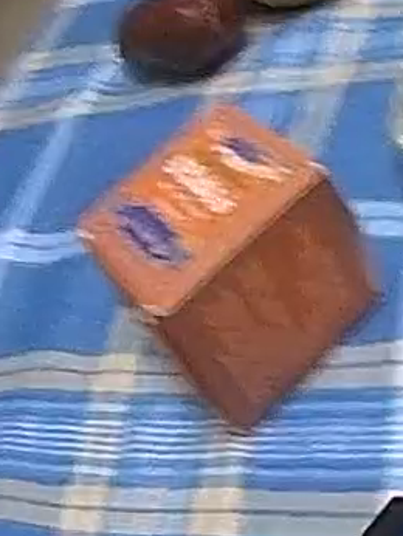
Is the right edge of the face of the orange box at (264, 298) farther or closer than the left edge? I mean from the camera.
farther
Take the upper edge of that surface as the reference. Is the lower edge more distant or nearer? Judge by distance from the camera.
more distant
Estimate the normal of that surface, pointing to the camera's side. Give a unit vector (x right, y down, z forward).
x=0.48, y=0.40, z=-0.78
